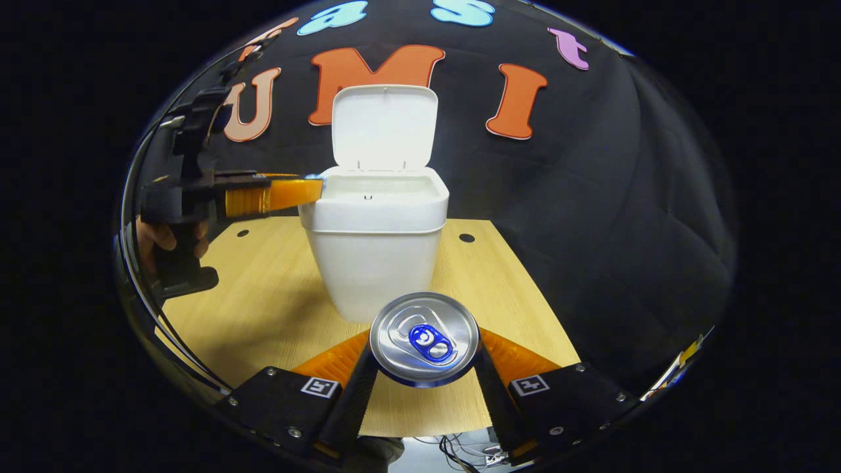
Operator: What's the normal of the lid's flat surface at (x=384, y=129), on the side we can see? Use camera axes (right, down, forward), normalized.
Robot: x=0.01, y=0.60, z=-0.80
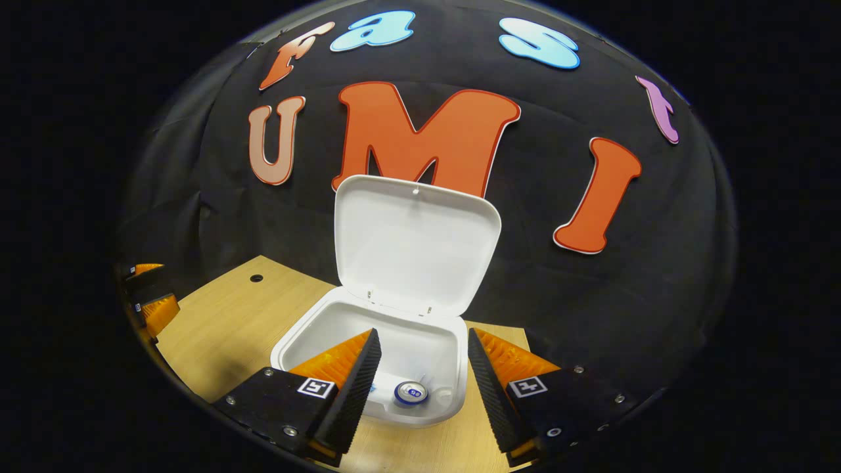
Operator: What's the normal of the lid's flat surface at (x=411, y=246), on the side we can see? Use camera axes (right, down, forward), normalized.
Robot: x=-0.26, y=0.37, z=-0.89
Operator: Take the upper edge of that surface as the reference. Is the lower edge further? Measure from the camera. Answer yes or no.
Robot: Yes
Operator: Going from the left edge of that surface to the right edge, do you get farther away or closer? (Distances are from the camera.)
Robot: Closer
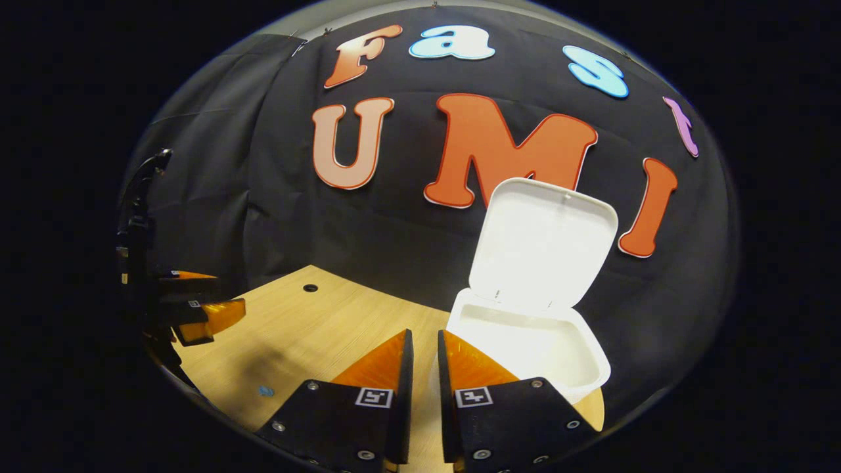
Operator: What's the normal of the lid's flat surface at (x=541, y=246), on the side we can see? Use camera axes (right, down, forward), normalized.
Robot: x=-0.36, y=0.27, z=-0.89
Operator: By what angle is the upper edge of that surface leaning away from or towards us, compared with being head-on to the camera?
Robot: 19 degrees towards
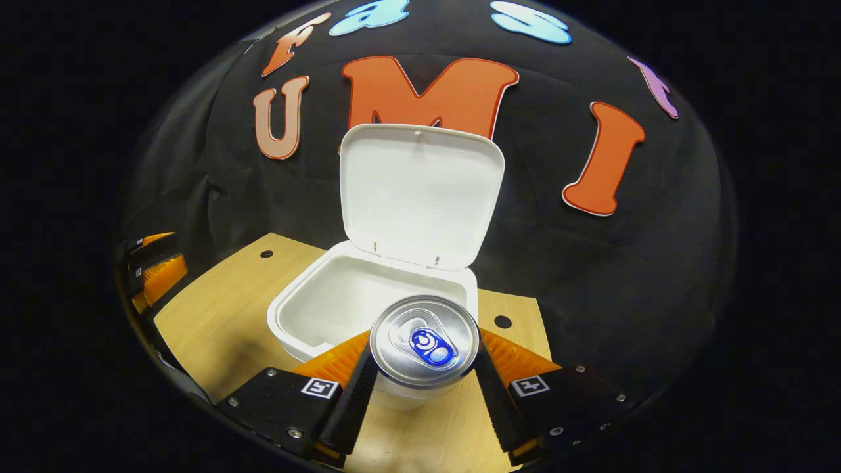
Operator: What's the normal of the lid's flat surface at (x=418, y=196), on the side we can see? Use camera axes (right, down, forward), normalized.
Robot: x=-0.30, y=0.47, z=-0.83
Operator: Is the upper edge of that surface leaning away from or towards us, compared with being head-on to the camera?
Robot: Towards
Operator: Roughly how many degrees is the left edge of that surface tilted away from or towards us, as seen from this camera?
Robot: 19 degrees away
